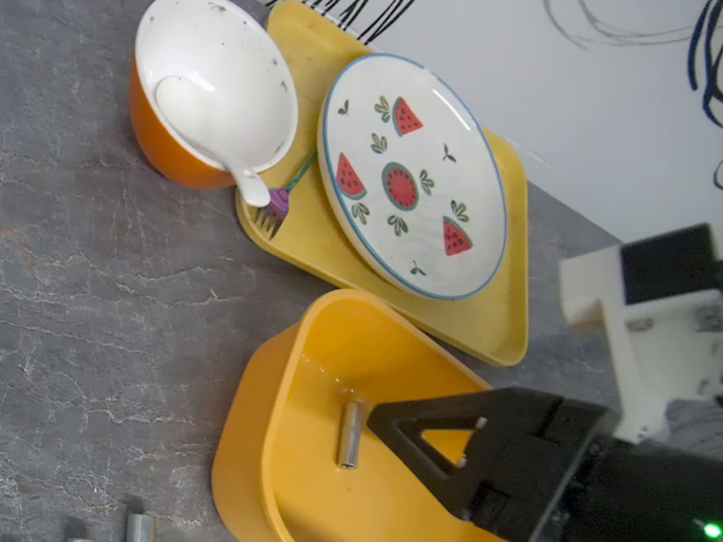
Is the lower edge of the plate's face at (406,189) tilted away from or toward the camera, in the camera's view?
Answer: toward the camera
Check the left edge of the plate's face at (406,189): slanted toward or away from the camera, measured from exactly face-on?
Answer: toward the camera
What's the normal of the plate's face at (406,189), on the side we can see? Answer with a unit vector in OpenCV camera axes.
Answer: (0.73, -0.36, -0.58)
